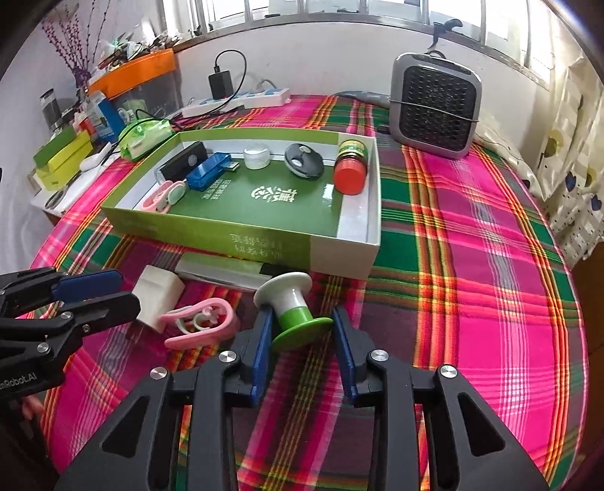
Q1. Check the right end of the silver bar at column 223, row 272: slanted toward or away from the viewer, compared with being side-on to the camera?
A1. Toward the viewer

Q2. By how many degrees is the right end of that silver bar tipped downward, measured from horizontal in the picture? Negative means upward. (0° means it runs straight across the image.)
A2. 12

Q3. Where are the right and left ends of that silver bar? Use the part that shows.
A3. column 271, row 282 and column 175, row 262

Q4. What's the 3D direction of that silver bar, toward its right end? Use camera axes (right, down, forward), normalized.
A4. [0.97, 0.14, -0.20]

